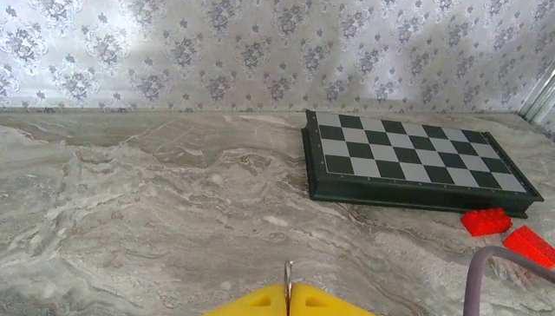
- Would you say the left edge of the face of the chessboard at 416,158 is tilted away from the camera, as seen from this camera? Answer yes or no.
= no
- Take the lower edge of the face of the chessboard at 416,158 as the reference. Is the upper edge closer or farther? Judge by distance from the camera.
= farther
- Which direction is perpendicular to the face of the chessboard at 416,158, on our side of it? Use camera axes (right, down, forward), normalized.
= (0.14, -0.76, -0.63)
